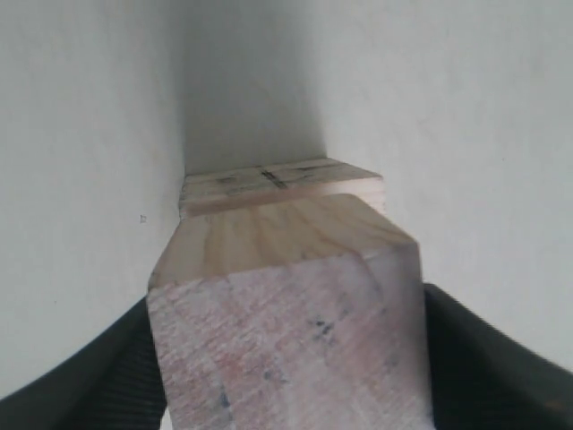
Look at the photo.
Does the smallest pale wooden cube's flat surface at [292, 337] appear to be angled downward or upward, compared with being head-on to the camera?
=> downward
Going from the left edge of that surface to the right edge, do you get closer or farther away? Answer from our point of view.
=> farther away
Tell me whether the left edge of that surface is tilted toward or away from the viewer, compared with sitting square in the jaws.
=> toward the viewer
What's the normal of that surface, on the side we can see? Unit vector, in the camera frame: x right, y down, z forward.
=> [0.19, 0.12, -0.98]
